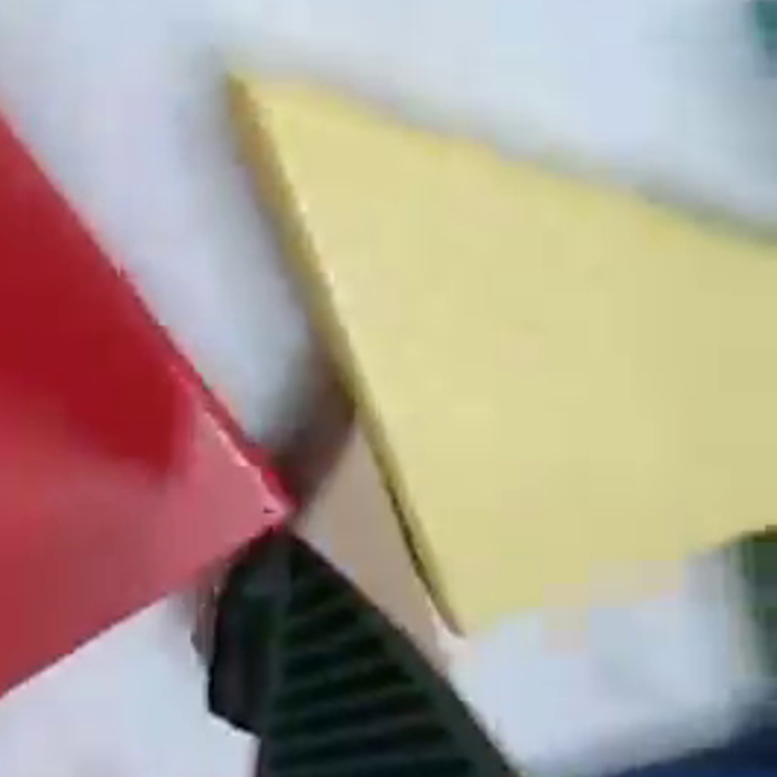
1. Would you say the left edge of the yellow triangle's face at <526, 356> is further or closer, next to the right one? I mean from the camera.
Closer
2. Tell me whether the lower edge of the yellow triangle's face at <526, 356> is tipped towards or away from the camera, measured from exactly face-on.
Away
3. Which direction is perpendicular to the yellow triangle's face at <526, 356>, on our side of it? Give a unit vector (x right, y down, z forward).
[0.34, 0.38, -0.86]
